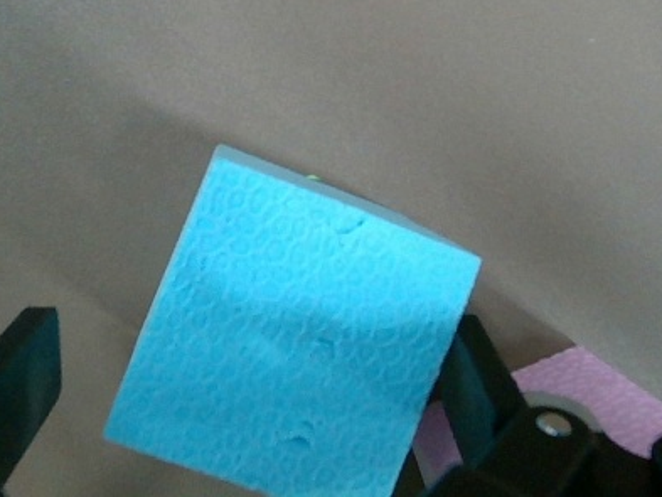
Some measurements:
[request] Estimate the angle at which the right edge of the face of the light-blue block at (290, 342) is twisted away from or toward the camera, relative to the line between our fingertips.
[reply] away by 6 degrees
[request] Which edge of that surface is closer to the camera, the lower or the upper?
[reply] upper
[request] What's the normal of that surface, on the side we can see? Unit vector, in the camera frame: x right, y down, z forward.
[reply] (0.16, 0.21, -0.96)
